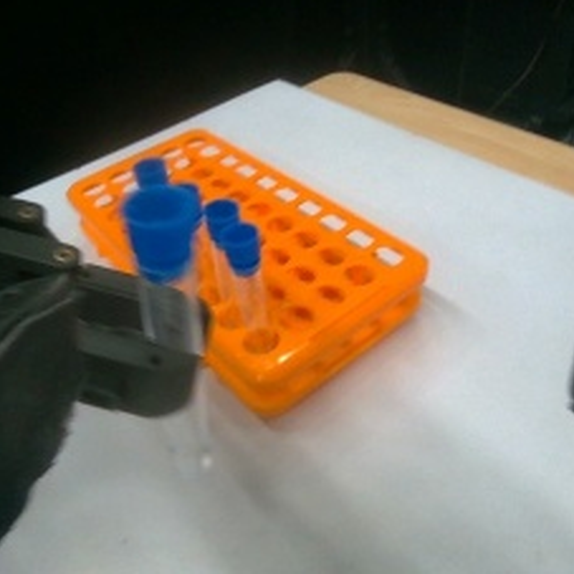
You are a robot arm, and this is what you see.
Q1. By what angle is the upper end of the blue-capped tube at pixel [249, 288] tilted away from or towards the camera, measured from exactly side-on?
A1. 48° towards the camera

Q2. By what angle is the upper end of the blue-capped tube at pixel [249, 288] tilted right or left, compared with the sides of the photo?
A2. 11° left

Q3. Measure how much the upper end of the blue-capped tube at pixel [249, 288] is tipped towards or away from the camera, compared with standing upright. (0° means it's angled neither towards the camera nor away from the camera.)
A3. 5° towards the camera

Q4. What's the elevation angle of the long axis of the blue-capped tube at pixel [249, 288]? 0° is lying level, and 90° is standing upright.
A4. 85°

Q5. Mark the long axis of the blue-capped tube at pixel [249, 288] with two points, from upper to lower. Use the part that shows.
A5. [237, 223] and [262, 353]

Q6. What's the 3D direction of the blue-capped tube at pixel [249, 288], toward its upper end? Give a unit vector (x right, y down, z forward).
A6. (-0.08, -0.66, -0.74)

